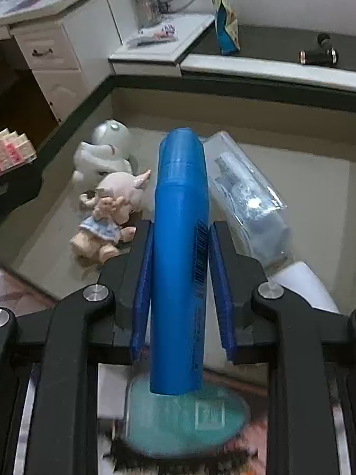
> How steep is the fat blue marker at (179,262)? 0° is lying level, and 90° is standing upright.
14 degrees
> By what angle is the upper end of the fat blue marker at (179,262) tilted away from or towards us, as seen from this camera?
away by 15 degrees
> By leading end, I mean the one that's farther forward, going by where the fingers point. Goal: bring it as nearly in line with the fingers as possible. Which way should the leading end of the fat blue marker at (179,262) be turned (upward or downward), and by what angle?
turn it down by 43 degrees
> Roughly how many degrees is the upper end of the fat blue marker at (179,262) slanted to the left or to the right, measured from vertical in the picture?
right by 2 degrees
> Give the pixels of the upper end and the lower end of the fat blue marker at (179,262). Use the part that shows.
(184,128) and (175,395)
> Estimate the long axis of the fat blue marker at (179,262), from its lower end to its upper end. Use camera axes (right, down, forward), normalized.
[0.03, -0.96, 0.29]
